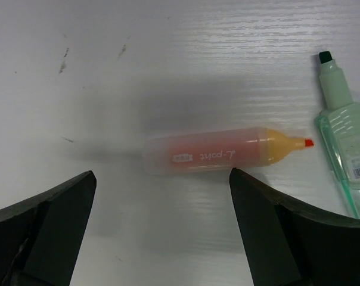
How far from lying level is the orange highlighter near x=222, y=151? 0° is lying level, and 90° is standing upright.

1 degree

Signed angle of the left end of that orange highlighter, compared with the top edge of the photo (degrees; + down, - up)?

6

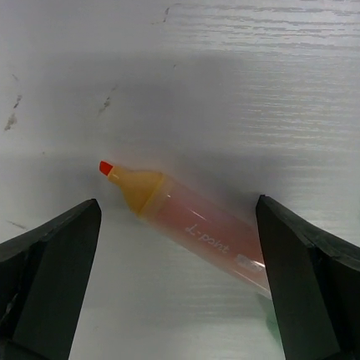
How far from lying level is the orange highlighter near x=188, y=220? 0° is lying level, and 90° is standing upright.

2 degrees

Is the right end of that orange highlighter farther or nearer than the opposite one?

farther

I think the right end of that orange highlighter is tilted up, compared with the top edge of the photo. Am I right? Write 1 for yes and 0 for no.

0

